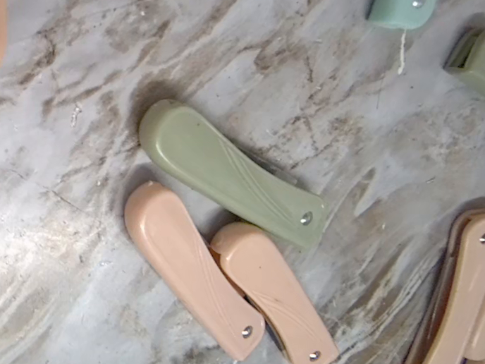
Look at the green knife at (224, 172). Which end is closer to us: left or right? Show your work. Ends: right (321, 237); left (142, 118)
Axis, left to right (right, down, forward): x=0.53, y=0.38, z=0.76
Result: Left.
